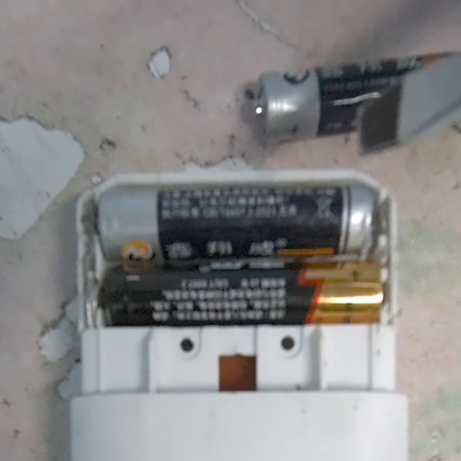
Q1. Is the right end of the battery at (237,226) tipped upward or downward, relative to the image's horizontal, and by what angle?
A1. Up by 4°

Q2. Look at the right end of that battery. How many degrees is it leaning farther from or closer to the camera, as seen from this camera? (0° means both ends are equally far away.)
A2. Farther by 1°

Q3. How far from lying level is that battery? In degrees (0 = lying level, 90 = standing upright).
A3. 4°

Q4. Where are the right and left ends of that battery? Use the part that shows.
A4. (377,218) and (98,235)

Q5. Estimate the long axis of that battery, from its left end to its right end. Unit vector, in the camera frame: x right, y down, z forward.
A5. [1.00, -0.06, 0.00]

